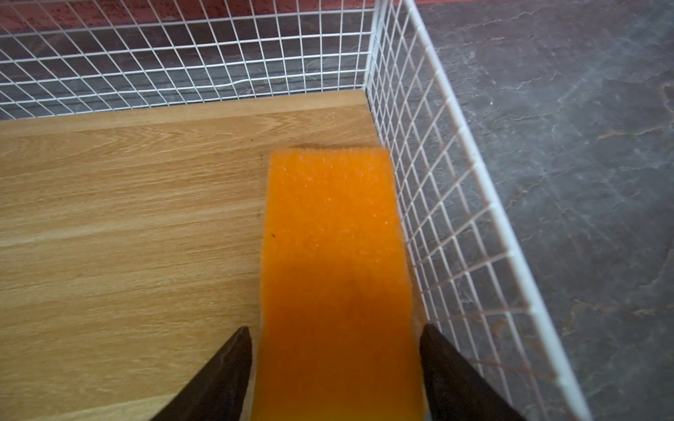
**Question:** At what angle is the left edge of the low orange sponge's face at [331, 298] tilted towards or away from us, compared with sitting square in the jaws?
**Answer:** towards us by 1 deg

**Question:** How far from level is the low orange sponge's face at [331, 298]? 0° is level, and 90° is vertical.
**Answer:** 2 deg

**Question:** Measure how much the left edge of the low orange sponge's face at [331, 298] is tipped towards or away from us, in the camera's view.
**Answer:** towards us by 1 deg

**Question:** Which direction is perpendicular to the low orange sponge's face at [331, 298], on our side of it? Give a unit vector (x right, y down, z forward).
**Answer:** (0.04, -0.42, -0.91)

